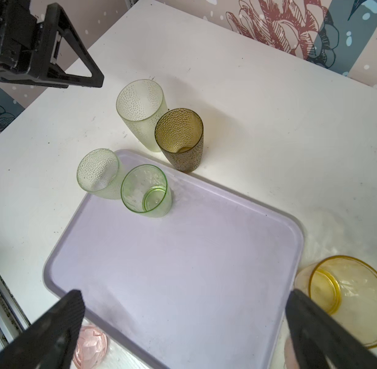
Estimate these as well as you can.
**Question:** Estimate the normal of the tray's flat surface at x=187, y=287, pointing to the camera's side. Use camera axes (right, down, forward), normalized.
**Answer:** (-0.14, -0.35, -0.93)

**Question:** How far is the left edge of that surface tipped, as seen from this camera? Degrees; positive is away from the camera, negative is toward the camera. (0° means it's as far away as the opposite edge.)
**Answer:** 8

